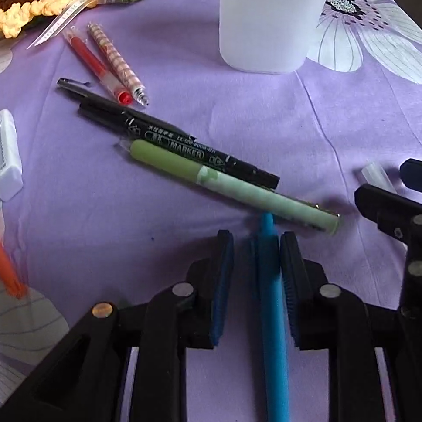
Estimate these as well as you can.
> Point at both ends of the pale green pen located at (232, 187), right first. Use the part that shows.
(338, 225) and (128, 146)
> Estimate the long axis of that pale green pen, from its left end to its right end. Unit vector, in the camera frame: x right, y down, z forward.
x=0.92, y=0.36, z=-0.16
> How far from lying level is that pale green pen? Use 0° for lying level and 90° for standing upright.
0°
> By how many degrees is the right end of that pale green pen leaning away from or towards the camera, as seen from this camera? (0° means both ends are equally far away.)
8° towards
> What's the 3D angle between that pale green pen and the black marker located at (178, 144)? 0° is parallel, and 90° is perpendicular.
3°
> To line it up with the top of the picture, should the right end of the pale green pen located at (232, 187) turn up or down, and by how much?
turn it 20° up
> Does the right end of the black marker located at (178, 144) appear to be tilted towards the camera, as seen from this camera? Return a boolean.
true
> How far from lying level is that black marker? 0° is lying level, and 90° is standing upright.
2°
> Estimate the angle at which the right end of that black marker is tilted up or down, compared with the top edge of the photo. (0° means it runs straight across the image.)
22° down
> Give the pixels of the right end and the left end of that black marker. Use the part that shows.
(277, 184) and (80, 104)
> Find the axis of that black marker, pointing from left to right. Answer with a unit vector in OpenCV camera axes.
x=0.90, y=0.39, z=-0.20
